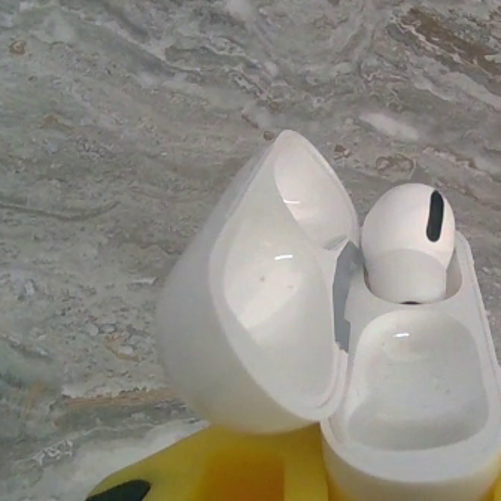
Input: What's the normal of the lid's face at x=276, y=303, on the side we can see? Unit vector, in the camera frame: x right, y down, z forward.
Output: [0.64, -0.40, -0.66]
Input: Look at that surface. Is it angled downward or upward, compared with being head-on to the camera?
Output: Upward.
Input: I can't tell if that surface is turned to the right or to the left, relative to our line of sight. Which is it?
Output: To the right.
